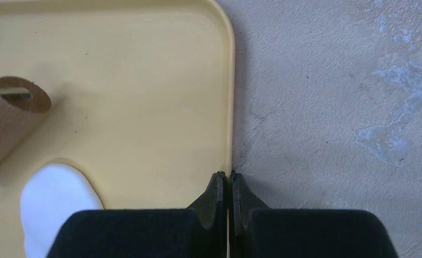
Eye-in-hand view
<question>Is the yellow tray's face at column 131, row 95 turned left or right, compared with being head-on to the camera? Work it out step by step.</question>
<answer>Normal (right, down, forward): x=-0.28, y=0.09, z=-0.96
Result: left</answer>
